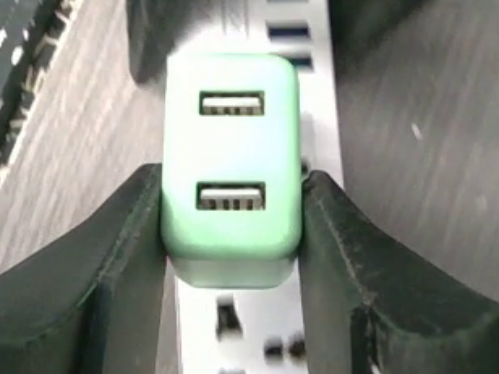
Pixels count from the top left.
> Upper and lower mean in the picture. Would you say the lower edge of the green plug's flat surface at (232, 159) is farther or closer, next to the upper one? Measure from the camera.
closer
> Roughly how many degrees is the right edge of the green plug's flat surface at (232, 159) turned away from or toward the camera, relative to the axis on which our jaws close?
toward by 1°
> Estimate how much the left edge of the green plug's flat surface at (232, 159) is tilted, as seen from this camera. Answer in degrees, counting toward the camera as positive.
-2
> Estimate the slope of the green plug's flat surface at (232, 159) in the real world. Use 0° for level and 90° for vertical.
17°
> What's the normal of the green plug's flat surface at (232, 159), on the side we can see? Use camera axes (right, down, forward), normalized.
[-0.01, -0.24, -0.97]
